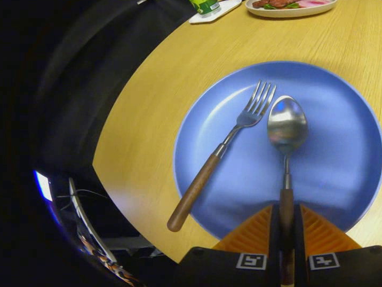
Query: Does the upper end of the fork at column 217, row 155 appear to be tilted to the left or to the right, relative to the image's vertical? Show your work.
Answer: Ends: upper column 275, row 85; lower column 170, row 230
Result: to the right
